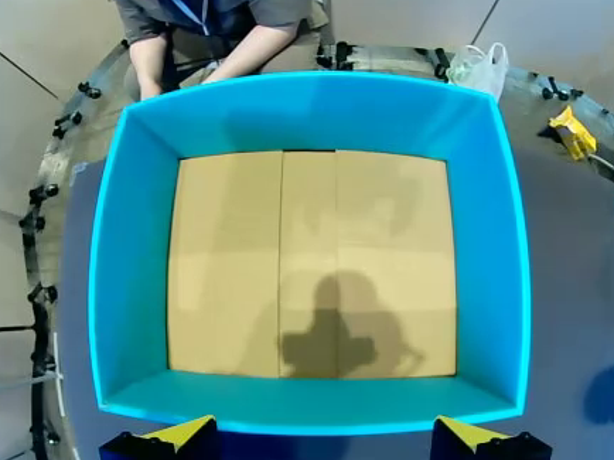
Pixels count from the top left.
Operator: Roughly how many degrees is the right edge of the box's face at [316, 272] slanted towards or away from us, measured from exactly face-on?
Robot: towards by 2 degrees
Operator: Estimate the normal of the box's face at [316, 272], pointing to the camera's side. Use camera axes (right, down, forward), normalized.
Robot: [-0.06, -0.25, -0.97]
